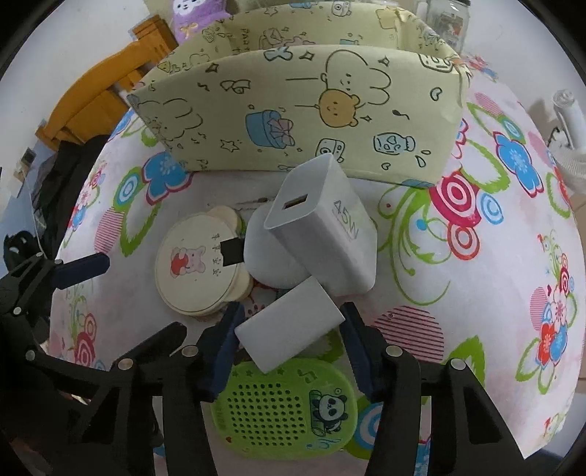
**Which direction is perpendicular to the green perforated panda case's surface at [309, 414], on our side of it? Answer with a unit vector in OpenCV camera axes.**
x=-0.15, y=-0.34, z=-0.93

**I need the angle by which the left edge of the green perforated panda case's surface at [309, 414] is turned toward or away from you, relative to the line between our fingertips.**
9° away from me

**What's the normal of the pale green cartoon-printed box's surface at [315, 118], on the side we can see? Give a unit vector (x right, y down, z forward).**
x=-0.20, y=0.93, z=-0.32

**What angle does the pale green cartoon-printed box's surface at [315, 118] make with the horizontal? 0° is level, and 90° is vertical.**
89°

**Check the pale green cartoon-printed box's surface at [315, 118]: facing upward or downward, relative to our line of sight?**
Downward

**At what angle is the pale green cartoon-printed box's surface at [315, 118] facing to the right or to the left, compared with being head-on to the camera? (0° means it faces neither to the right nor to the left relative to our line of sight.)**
11° to the left

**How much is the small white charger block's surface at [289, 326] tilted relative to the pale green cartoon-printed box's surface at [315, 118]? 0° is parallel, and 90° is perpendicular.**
88°

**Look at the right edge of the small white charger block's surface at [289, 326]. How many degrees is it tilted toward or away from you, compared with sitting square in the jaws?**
3° toward me

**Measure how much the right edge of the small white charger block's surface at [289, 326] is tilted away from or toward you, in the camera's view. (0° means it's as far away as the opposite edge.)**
3° toward me

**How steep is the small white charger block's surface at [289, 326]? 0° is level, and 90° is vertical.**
7°

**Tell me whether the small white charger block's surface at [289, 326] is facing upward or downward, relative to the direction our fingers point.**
Upward

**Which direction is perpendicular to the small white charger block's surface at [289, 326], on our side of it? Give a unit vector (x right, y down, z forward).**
x=-0.04, y=-0.31, z=-0.95

